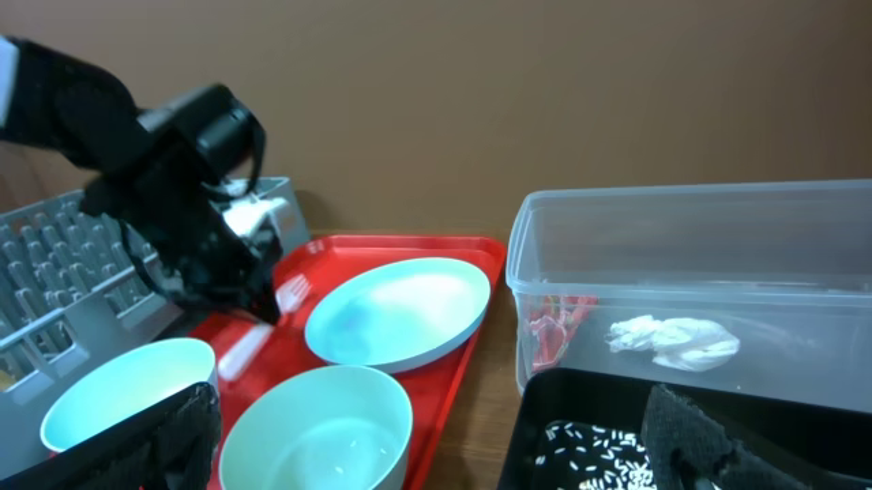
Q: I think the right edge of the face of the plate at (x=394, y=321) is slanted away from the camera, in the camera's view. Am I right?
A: No
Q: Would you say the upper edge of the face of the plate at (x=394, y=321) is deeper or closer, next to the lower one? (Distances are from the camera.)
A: Deeper
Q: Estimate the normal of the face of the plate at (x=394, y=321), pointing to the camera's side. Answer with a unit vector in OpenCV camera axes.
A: (-0.14, -0.88, -0.44)
